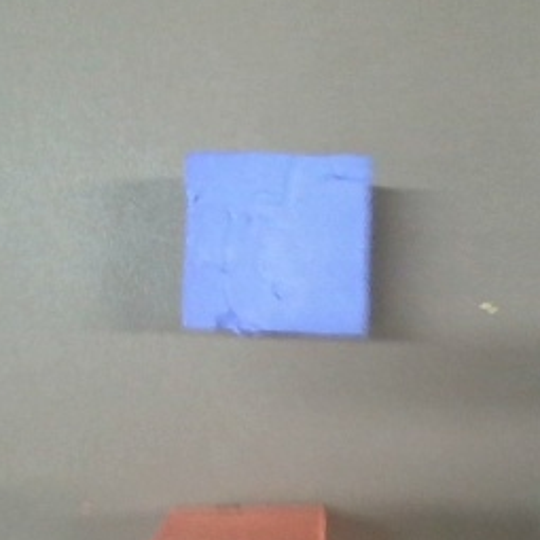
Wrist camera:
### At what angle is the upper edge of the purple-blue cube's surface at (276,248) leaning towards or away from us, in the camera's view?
away by 7°

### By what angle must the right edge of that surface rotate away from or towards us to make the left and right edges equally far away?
turn it away from us by 5°

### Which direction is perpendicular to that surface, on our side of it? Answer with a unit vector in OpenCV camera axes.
(-0.09, -0.09, -0.99)

